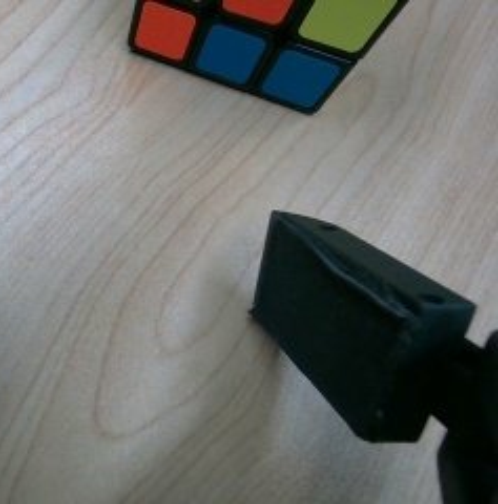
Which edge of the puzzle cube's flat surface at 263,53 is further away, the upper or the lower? the lower edge
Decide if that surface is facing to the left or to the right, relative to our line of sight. to the left
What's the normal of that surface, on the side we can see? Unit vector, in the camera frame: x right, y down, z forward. (-0.21, 0.83, -0.52)
